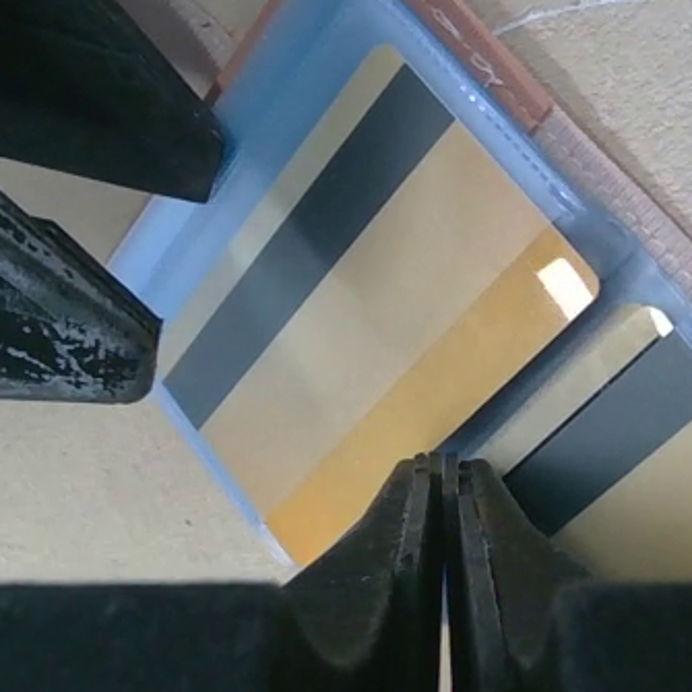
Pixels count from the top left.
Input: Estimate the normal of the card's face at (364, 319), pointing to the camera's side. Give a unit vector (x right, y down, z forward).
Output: (-0.60, 0.15, -0.78)
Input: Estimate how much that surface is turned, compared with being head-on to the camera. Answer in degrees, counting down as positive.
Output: 9
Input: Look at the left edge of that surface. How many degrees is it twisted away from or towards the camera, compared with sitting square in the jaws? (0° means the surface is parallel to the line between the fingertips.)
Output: away from the camera by 31°
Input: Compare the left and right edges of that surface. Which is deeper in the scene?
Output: the left edge
